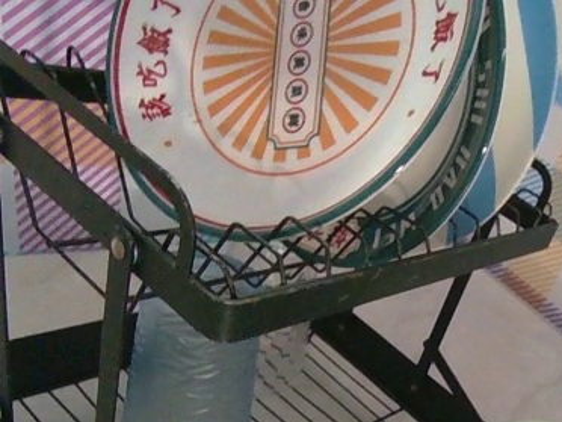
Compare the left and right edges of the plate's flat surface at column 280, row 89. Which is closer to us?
the right edge

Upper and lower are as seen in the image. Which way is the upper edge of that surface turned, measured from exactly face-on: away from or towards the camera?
away from the camera

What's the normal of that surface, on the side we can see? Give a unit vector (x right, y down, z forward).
x=-0.58, y=-0.32, z=-0.75

